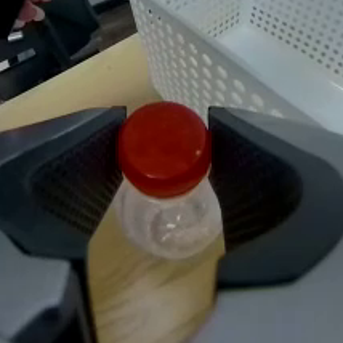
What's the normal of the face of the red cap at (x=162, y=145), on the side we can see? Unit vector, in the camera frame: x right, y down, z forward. [-0.04, -0.08, -1.00]
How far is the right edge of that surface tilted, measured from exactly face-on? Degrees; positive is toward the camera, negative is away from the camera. 4
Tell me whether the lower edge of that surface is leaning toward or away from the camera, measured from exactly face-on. toward the camera
